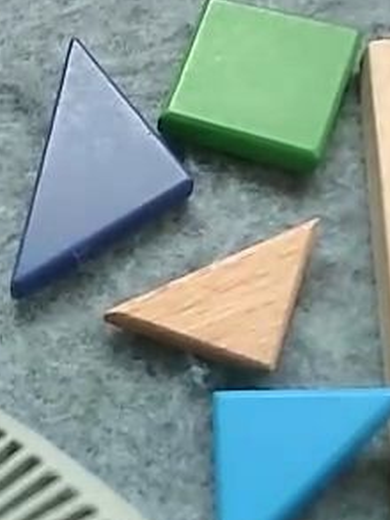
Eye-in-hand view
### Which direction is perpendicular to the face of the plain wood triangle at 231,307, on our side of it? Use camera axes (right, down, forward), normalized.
[0.10, -0.36, -0.93]

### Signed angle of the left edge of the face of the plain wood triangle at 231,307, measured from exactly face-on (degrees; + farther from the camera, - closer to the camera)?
-8

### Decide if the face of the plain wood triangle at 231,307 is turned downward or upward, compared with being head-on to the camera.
Up.

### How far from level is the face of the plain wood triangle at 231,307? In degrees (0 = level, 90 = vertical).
1 degree.

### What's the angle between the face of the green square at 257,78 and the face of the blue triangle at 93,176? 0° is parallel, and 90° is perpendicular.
1 degree.

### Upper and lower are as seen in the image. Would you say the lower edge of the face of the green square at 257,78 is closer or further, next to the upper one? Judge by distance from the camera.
Closer.

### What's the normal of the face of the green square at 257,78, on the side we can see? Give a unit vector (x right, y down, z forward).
[0.09, -0.36, -0.93]

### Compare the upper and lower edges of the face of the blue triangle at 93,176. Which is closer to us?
Lower.

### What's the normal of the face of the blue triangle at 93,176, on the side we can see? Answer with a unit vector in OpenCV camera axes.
[0.10, -0.36, -0.93]

